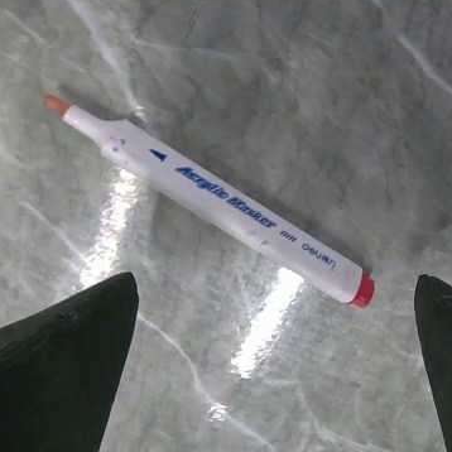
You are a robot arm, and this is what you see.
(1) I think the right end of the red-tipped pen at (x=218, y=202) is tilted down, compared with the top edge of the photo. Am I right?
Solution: Yes.
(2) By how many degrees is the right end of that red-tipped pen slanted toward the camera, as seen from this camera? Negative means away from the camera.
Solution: -4
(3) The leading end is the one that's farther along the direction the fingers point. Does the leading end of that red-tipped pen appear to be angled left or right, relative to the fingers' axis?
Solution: Left.
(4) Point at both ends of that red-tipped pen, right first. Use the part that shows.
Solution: (x=372, y=298) and (x=46, y=95)
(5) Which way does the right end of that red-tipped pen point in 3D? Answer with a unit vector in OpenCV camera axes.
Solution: (0.85, 0.52, 0.10)
